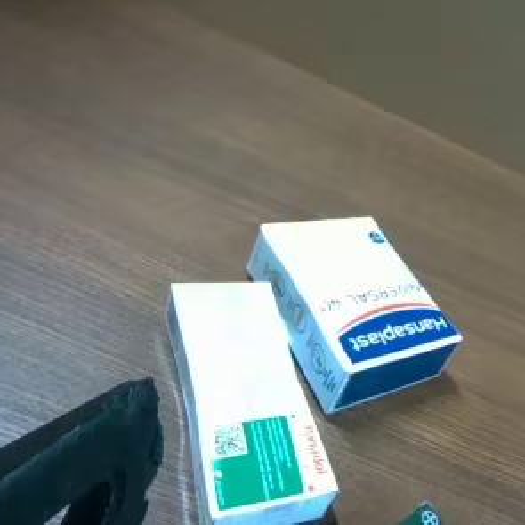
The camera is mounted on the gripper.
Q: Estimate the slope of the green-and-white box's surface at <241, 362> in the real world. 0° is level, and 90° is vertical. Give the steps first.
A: Normal (right, down, forward): x=0.24, y=-0.73, z=-0.64
Up: x=0.22, y=-0.73, z=-0.64
Result: 1°.
